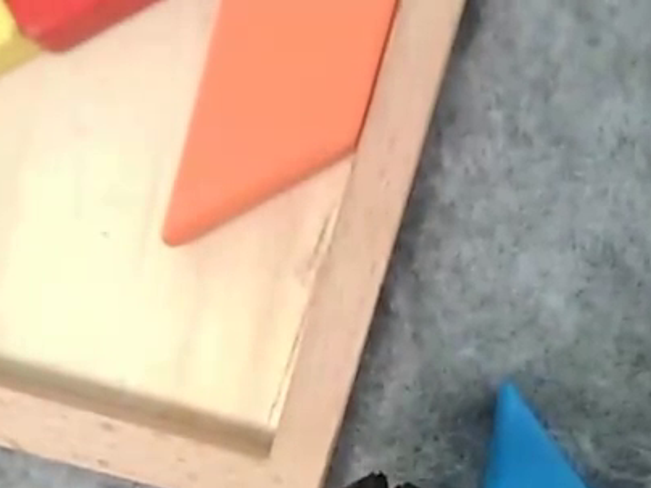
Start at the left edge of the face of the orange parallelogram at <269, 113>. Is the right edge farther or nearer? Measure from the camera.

Nearer

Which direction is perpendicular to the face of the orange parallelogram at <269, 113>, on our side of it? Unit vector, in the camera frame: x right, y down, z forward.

[-0.08, -0.04, -1.00]

